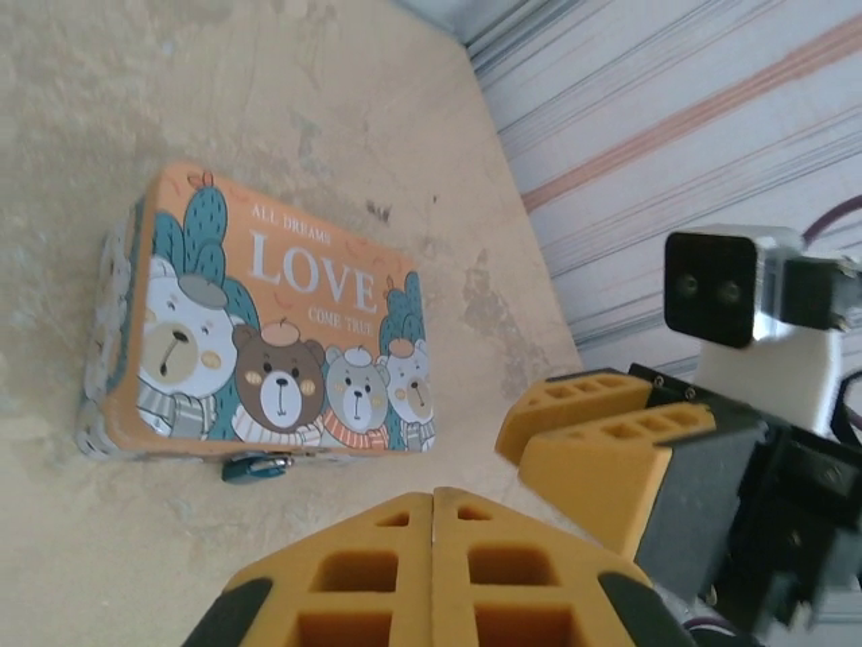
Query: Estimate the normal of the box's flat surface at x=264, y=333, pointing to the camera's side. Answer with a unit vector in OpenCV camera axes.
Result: x=0.75, y=-0.31, z=-0.58
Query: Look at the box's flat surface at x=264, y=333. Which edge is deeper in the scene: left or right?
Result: the right edge
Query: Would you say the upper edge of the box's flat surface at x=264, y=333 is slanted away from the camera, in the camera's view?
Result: yes
